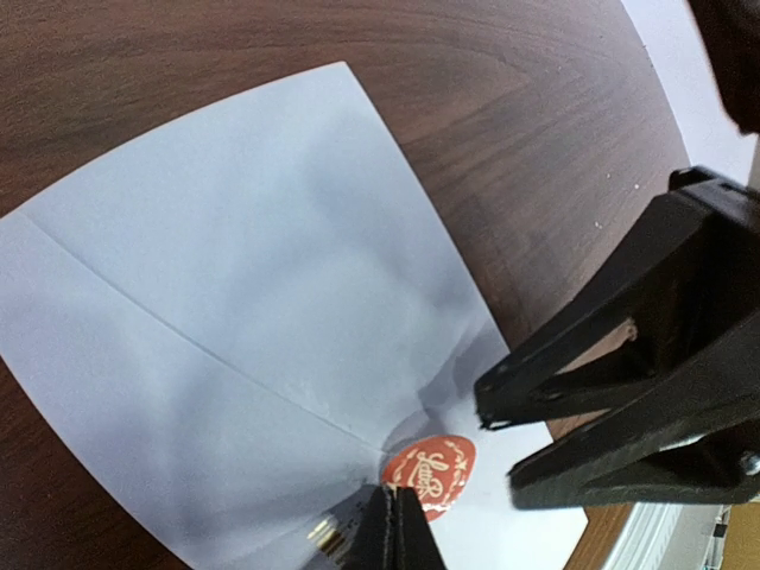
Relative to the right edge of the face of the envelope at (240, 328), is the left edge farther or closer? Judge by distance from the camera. Closer
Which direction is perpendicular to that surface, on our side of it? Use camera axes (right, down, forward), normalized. [0.57, -0.14, -0.81]
